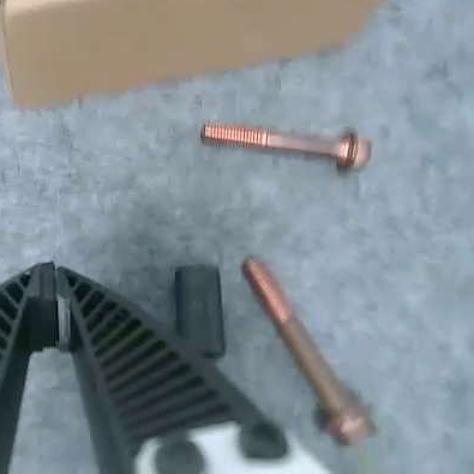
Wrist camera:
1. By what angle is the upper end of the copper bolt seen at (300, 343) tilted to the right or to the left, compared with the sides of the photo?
31° to the left
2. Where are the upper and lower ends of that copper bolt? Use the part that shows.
(248, 258) and (359, 441)
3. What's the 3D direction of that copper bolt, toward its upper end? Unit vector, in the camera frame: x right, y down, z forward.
x=-0.47, y=-0.82, z=0.33
